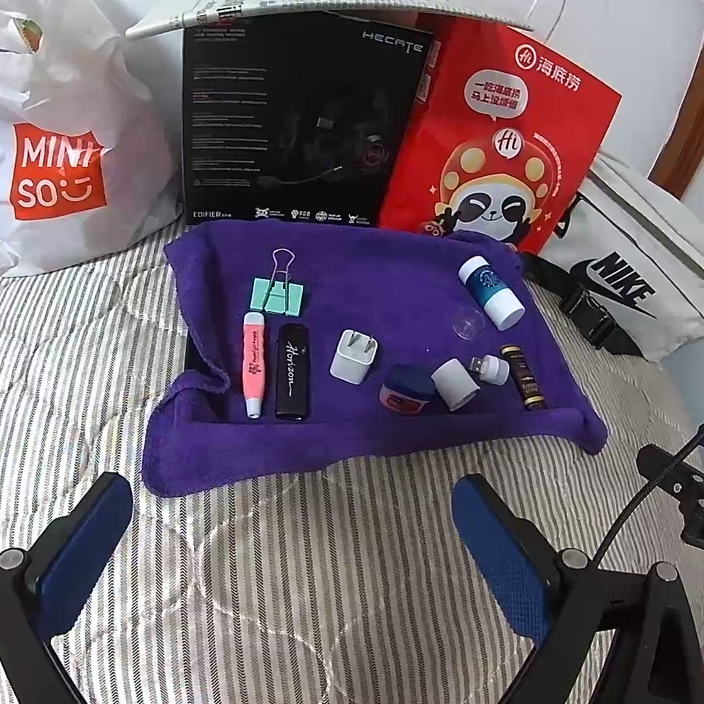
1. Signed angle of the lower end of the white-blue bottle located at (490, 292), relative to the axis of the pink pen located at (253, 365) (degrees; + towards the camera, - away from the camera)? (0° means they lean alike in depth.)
-13
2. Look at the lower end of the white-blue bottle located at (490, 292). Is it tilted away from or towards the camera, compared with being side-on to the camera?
Towards.
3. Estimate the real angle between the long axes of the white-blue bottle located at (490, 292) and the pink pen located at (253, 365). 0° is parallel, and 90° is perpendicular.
18 degrees.
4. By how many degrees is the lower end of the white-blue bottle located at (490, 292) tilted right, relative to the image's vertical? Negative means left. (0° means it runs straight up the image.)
38
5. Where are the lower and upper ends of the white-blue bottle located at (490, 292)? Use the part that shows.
(514, 324) and (465, 261)
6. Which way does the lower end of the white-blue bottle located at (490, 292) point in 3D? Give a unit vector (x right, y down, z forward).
(0.43, 0.79, -0.45)
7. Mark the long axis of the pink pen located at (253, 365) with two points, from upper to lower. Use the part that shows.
(254, 312) and (253, 418)
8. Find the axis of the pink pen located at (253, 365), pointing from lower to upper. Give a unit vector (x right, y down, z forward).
(-0.13, -0.83, 0.54)
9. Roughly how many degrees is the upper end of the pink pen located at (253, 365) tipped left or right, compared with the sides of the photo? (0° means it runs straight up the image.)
0 degrees.
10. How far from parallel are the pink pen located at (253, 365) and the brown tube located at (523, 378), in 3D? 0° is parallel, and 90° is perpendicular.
6 degrees.
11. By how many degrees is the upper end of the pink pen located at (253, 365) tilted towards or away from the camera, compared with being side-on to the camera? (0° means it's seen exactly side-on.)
Away by 33 degrees.
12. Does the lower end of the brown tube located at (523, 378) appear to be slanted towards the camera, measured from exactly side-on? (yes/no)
Yes.
